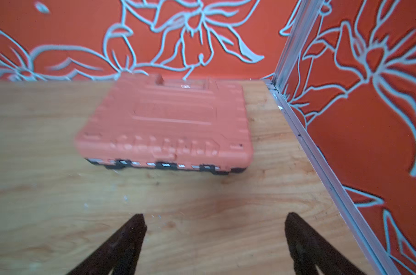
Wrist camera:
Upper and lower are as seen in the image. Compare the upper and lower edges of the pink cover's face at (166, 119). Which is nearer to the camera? Lower
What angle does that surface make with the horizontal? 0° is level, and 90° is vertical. 1 deg
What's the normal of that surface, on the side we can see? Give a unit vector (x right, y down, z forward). x=0.04, y=-0.64, z=-0.77
